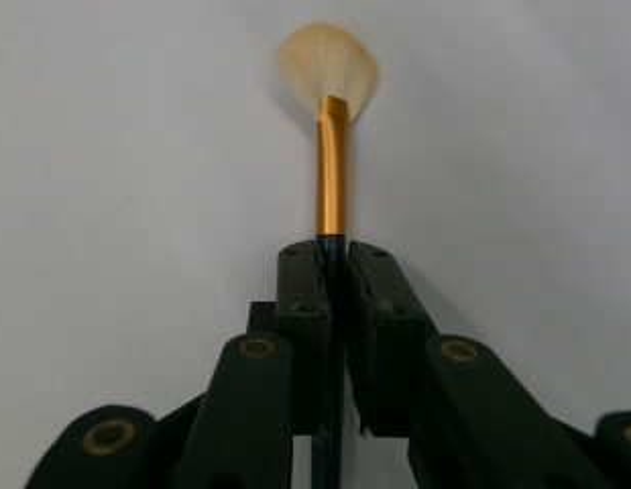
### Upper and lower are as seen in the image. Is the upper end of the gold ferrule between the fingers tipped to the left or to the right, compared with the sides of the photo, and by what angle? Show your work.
Ends: upper (333, 96); lower (331, 233)
Result: right by 1 degree

